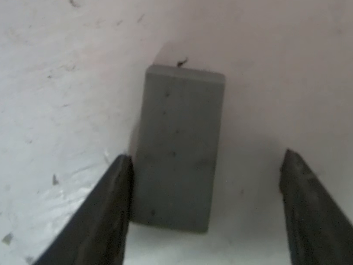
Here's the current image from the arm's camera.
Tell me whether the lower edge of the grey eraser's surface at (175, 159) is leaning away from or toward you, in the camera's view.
away from me
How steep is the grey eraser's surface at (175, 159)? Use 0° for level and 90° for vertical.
2°
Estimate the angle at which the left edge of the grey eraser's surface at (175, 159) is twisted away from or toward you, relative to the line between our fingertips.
1° away from me
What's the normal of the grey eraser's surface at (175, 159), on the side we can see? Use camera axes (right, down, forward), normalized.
[-0.12, 0.36, -0.92]
